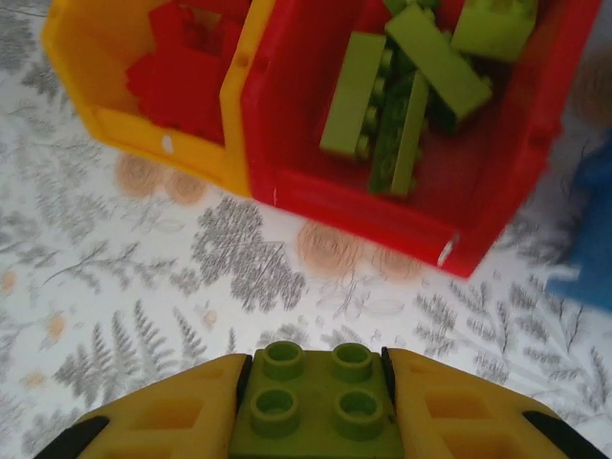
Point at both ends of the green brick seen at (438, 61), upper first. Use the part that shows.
(400, 10) and (476, 111)
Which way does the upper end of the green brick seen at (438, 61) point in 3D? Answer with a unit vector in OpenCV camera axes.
(-0.51, -0.84, 0.18)
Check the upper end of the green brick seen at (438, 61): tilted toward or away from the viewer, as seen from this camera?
Away
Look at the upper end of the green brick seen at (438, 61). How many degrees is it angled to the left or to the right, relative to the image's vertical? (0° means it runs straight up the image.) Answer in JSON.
{"direction": "left", "degrees": 37}
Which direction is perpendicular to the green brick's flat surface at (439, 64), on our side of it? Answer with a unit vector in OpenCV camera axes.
(-0.29, -0.02, -0.96)
